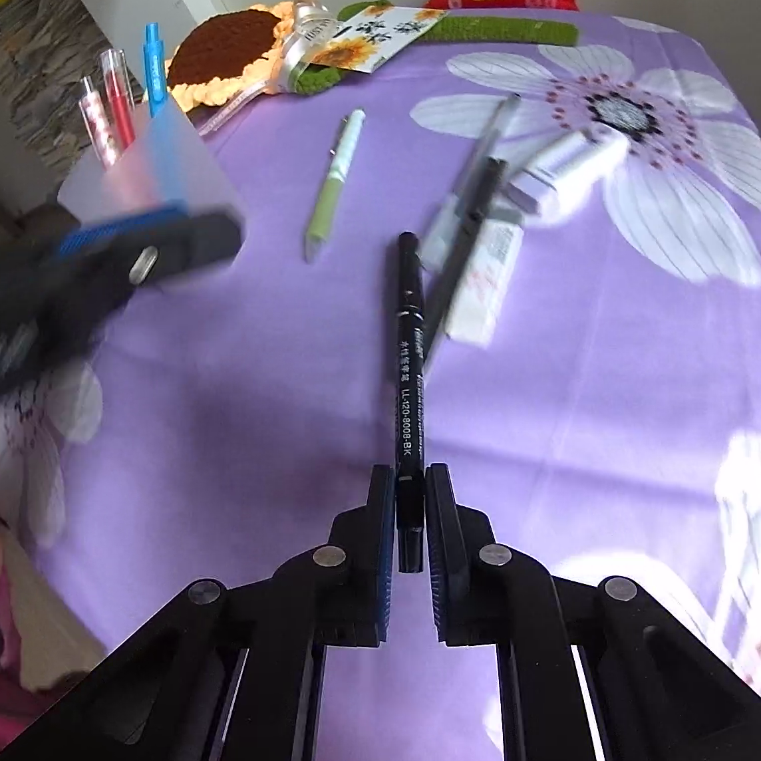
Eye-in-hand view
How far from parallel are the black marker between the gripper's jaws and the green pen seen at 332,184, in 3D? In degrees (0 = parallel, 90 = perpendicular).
9°

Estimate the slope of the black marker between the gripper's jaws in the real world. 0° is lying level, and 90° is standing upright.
4°

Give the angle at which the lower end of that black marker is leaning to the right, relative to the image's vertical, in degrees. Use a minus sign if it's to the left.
0

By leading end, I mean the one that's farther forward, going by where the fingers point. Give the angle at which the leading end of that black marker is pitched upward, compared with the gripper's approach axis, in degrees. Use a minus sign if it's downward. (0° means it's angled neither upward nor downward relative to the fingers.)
48

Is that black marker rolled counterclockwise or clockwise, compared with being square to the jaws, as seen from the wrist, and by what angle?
0°

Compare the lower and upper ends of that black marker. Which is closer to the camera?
The lower end

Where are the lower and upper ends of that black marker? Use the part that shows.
411,572 and 408,233

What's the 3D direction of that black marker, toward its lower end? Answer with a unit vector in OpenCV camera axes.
[-0.03, 0.90, -0.43]

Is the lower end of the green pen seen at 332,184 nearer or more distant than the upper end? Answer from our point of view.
Nearer

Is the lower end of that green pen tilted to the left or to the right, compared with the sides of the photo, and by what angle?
18° to the left

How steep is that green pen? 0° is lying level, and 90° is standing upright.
1°

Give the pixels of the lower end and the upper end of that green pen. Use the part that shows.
309,262 and 359,108

